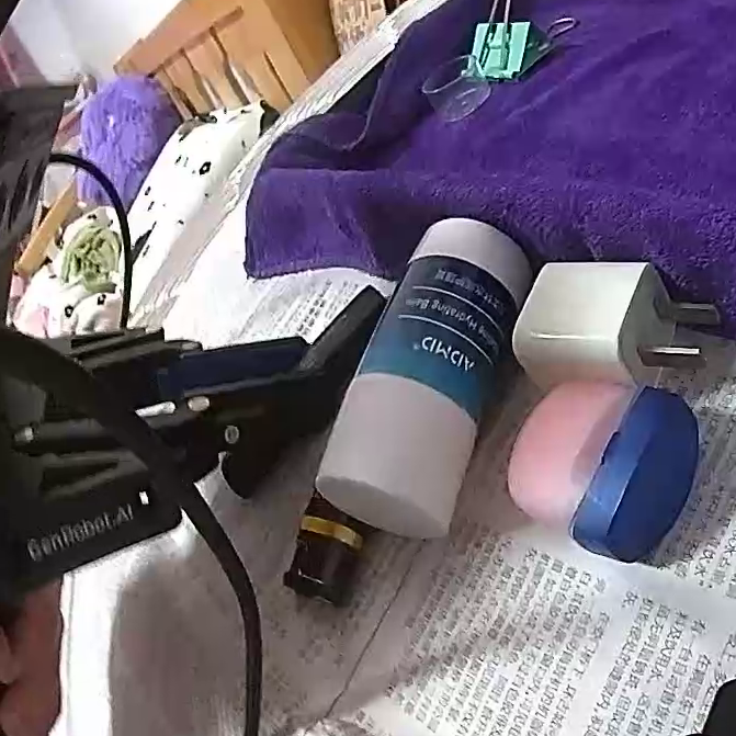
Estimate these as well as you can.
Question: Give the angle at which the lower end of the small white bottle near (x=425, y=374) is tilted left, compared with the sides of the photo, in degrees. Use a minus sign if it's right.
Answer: 20

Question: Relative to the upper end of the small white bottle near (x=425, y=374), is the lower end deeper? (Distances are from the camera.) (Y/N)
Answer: N

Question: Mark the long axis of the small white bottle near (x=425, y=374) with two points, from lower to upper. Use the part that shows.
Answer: (x=377, y=528) and (x=489, y=225)

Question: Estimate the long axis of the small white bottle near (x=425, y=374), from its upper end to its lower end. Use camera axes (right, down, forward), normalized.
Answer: (-0.37, 0.86, -0.37)

